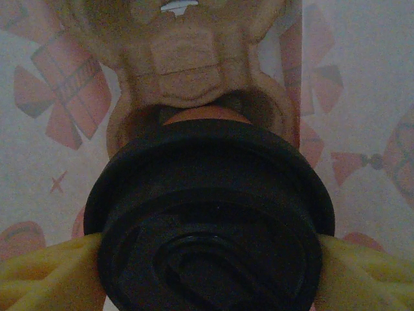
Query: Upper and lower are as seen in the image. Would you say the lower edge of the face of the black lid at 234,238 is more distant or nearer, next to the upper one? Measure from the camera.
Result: More distant.
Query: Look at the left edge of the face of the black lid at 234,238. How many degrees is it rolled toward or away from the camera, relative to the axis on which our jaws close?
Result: 1 degree toward.
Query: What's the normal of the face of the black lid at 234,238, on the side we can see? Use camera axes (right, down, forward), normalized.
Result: (0.00, 0.32, -0.95)
